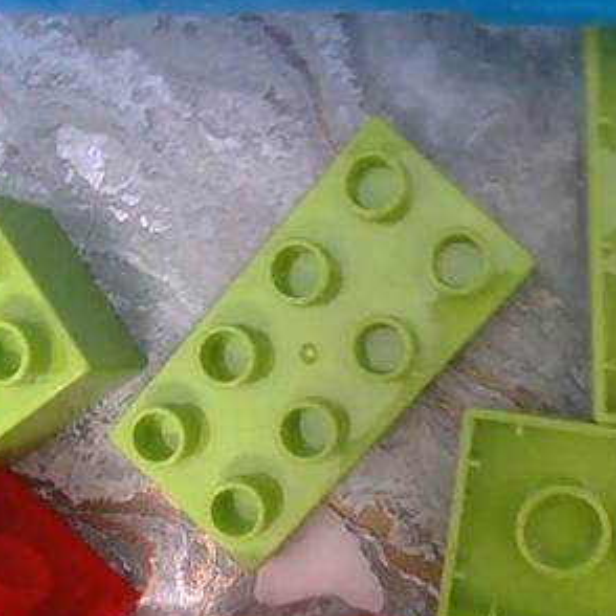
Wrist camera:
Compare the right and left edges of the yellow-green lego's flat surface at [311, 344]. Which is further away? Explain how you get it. Normal (right, down, forward): (-0.25, -0.03, -0.97)
Result: left
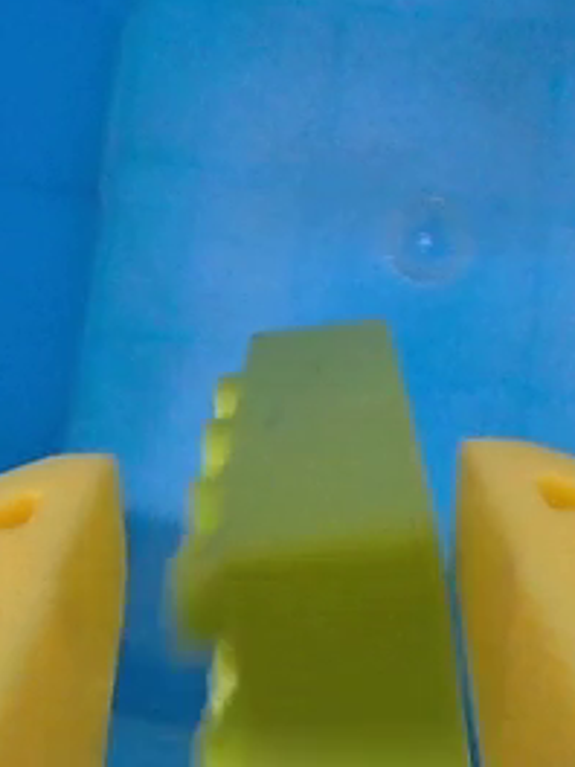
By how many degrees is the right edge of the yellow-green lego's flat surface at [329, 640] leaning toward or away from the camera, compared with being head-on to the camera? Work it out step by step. Normal (right, down, forward): (-0.09, 0.28, -0.95)
Result: 4° toward
